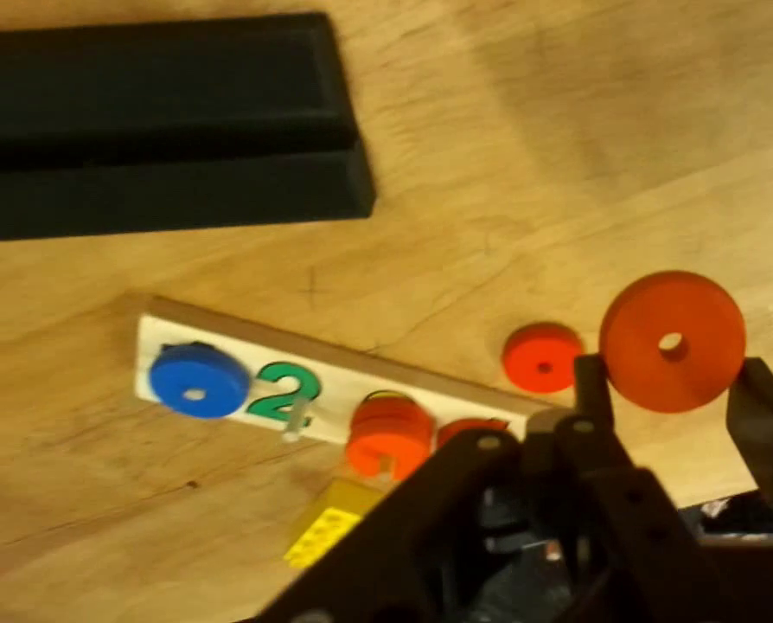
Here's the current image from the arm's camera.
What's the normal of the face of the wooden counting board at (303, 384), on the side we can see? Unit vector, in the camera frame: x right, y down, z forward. [-0.15, 0.66, -0.73]
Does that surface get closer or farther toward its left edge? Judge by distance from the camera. farther
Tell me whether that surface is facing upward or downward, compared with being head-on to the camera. down
